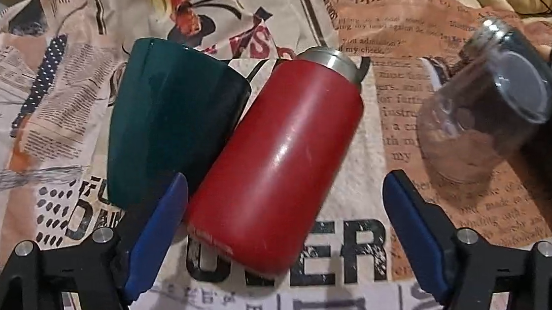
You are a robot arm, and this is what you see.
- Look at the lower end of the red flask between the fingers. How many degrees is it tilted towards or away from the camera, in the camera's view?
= Towards by 21°.
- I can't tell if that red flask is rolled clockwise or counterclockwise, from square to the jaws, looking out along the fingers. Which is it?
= Clockwise.
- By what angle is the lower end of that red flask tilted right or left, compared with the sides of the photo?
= Left by 27°.
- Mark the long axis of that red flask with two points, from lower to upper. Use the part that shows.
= column 231, row 259 and column 338, row 51
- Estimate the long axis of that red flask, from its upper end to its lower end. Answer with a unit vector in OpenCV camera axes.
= (-0.44, 0.84, -0.30)
